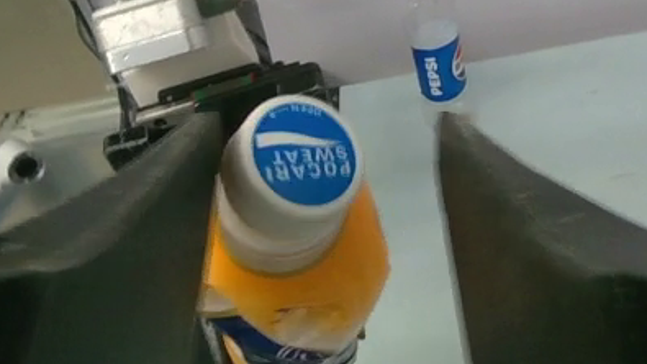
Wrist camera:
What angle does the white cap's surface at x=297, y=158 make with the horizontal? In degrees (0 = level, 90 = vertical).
42 degrees
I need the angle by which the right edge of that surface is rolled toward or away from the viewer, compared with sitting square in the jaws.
23 degrees away from the viewer
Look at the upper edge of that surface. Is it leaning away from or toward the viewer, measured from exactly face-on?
Away from the viewer
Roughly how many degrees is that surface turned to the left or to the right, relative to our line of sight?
22 degrees to the right
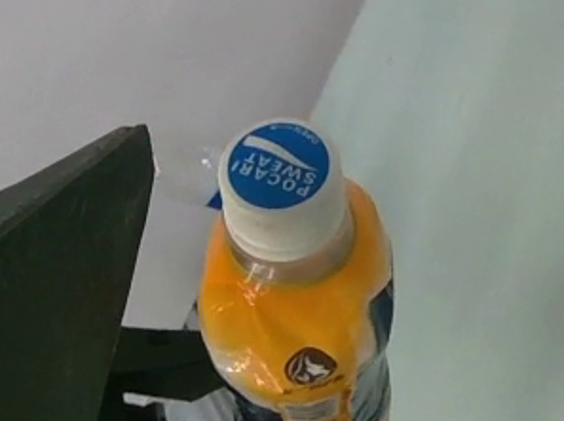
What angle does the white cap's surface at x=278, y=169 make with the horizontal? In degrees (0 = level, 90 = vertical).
55 degrees
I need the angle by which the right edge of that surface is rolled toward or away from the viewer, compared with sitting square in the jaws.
6 degrees away from the viewer
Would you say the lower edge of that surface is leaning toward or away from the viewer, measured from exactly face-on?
Toward the viewer
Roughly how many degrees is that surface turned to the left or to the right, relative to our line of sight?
1 degree to the left
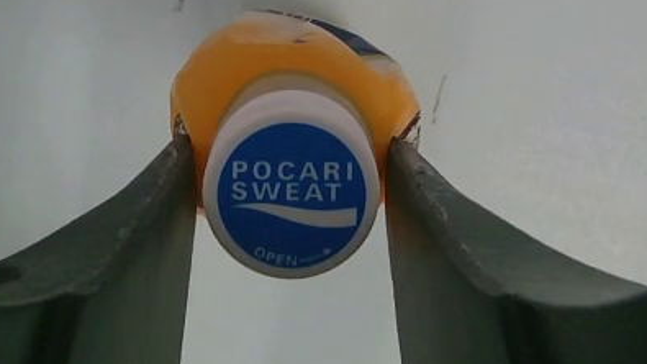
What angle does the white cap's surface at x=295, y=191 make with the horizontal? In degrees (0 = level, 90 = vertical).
7 degrees
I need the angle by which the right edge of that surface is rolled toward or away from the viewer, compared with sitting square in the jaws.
0 degrees
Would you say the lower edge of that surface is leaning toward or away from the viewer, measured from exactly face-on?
Away from the viewer
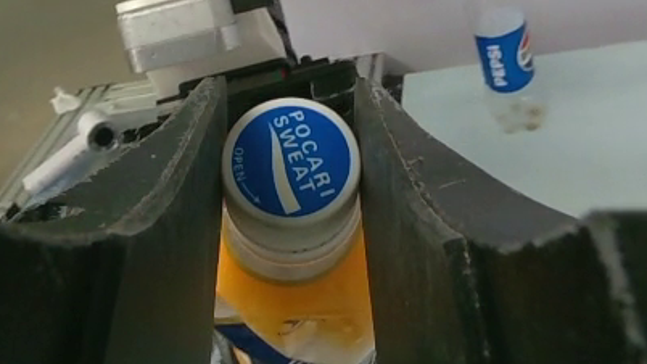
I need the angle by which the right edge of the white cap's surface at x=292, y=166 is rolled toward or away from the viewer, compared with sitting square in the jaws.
0 degrees
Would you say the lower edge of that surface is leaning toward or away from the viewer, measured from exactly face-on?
Toward the viewer
